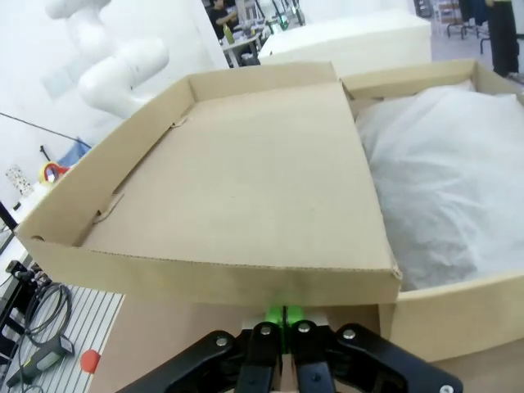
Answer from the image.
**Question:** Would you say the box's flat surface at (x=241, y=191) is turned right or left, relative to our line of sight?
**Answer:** Left

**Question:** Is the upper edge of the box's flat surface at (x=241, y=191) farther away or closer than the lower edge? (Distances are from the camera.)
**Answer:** Farther away

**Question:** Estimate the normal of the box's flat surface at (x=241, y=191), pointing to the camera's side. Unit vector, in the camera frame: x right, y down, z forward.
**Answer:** [-0.17, -0.80, -0.57]

